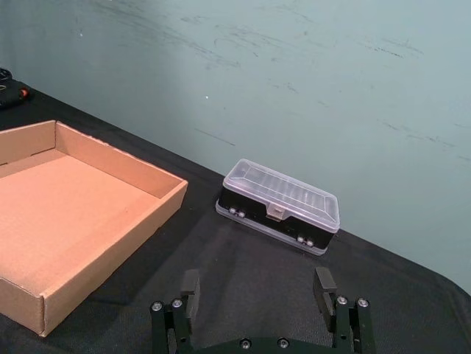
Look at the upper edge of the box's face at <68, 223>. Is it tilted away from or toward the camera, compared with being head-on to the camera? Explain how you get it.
Normal (right, down, forward): (0.31, -0.84, -0.44)
Result: Away
